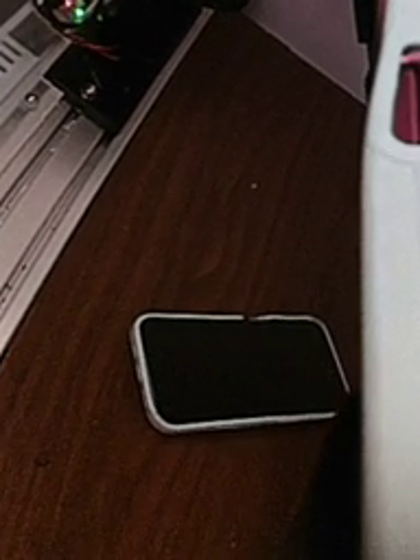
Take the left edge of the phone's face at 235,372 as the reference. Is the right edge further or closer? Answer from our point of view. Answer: Further
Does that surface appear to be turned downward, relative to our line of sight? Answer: No
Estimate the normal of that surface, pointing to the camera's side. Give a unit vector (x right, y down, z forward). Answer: [0.47, -0.46, -0.75]
